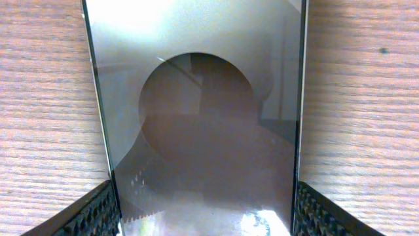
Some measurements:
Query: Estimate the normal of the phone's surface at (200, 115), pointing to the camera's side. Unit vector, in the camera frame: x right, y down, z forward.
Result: x=-0.03, y=0.22, z=-0.98
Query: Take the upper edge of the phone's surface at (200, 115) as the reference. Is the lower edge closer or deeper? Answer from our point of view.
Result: Deeper
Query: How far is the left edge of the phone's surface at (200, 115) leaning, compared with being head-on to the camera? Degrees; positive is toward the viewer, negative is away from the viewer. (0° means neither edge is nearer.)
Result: -4
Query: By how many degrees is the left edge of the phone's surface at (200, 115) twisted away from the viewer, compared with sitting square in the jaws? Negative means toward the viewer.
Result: 1
